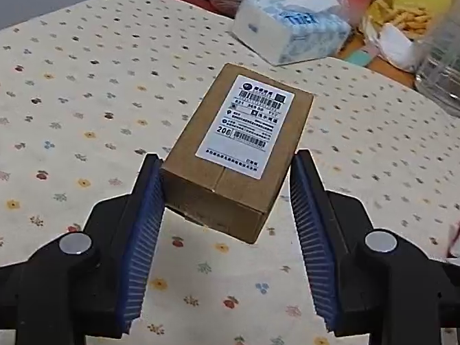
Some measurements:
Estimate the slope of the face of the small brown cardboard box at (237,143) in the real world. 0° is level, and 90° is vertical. 28°.
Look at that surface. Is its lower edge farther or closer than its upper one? Closer.
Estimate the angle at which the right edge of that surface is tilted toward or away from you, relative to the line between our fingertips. 7° away from me.
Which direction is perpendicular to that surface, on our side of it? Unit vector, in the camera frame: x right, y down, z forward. x=0.15, y=-0.41, z=-0.90
